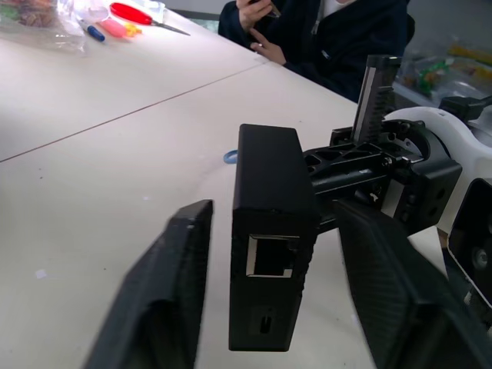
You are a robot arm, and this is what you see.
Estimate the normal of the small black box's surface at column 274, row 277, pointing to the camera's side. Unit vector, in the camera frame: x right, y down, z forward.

[0.01, 0.44, -0.90]

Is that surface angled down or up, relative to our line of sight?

down

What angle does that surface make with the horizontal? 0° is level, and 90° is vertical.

78°

